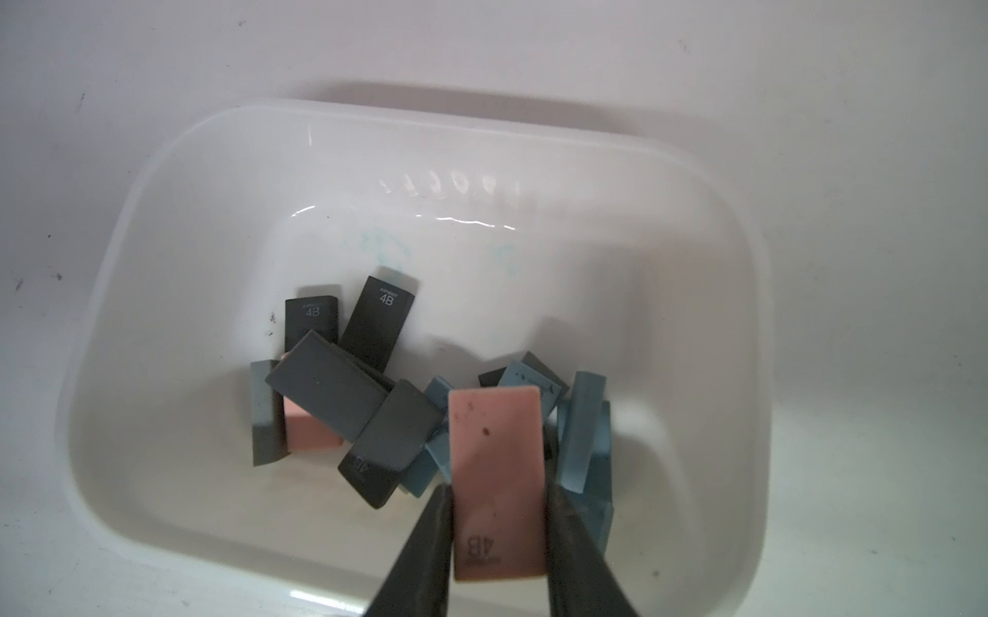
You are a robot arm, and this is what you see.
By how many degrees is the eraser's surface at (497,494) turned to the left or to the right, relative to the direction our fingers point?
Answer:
Right by 3 degrees.
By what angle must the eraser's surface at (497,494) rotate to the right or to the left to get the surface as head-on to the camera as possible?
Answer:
Turn it left by 3 degrees.
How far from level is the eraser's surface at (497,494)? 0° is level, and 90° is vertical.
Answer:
6 degrees.
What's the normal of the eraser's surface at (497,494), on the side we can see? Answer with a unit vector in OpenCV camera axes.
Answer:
[0.03, -0.20, -0.98]
